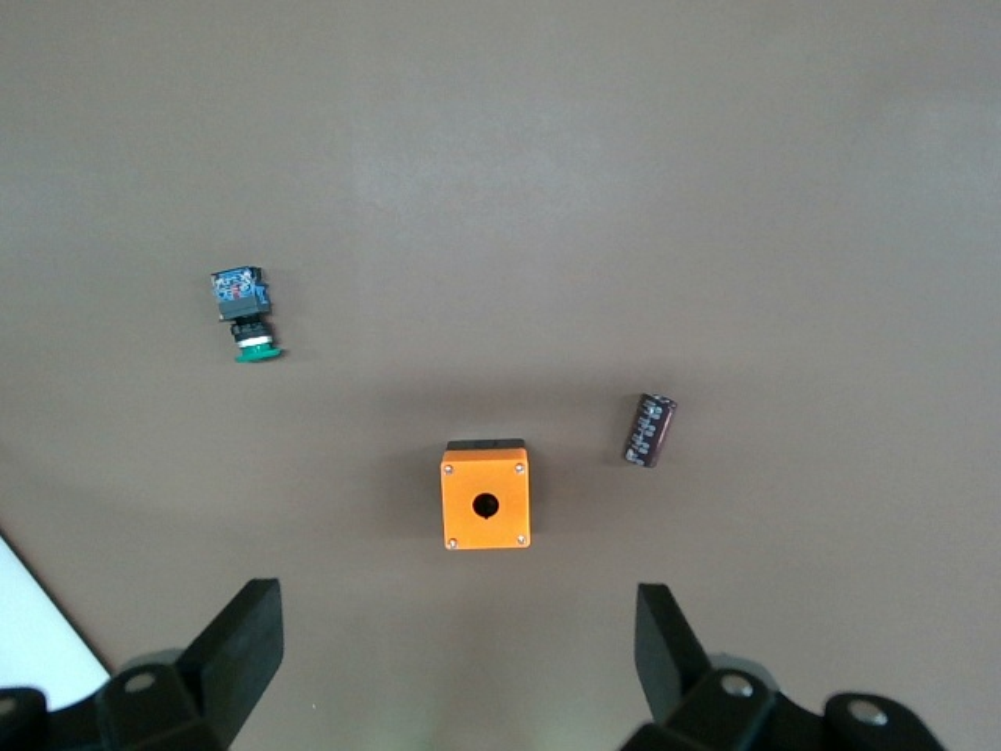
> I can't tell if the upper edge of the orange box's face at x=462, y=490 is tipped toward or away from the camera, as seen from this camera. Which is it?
toward the camera
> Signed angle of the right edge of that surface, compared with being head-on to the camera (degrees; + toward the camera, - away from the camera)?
4
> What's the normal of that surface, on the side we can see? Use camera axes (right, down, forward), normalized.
x=0.00, y=0.15, z=-0.99
